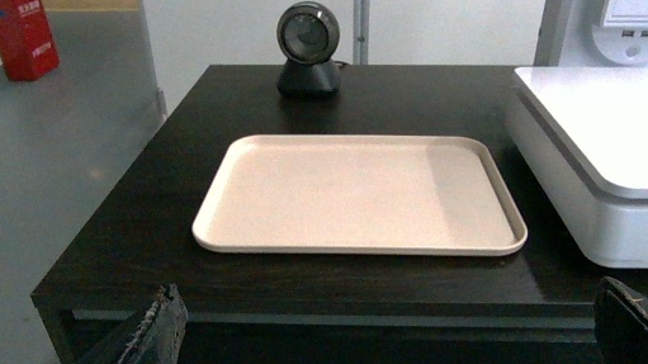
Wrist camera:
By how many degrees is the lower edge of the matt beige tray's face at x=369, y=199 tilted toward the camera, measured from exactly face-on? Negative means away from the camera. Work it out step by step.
Normal (right, down, forward): x=-0.04, y=-0.86, z=-0.51
Result: 57

